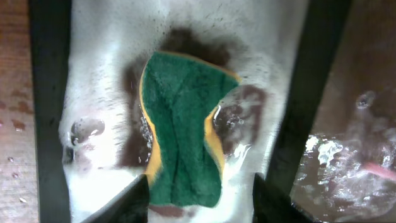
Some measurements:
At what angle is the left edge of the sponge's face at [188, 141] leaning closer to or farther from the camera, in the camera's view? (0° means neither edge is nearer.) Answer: farther by 3 degrees
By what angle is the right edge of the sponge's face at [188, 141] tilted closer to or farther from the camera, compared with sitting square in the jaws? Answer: farther by 1 degree
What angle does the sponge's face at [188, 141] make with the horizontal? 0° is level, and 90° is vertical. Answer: 8 degrees
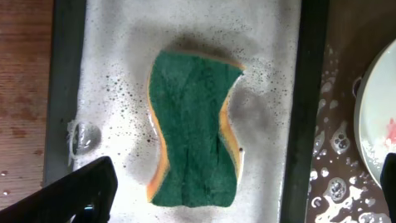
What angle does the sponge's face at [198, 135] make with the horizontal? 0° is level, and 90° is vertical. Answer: 2 degrees
